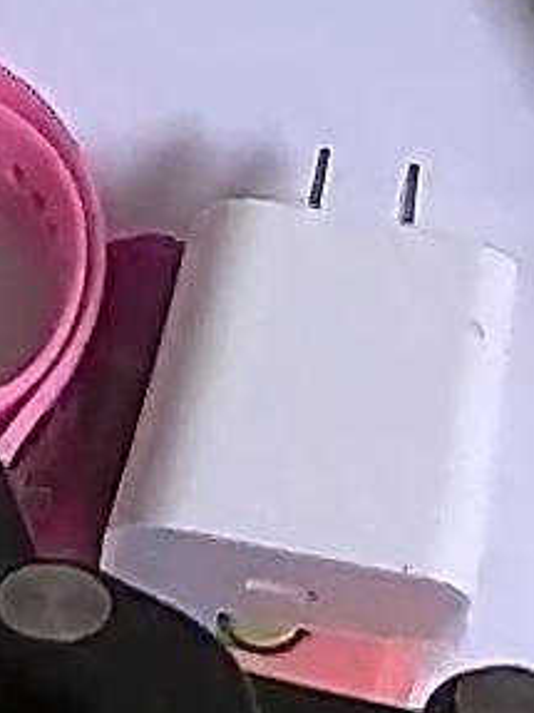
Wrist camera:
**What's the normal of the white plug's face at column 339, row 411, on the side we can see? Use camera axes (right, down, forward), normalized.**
[0.15, -0.39, -0.91]

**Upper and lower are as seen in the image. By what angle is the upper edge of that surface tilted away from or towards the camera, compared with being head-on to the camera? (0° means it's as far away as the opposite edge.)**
away by 21°

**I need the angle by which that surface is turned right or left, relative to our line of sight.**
right by 12°

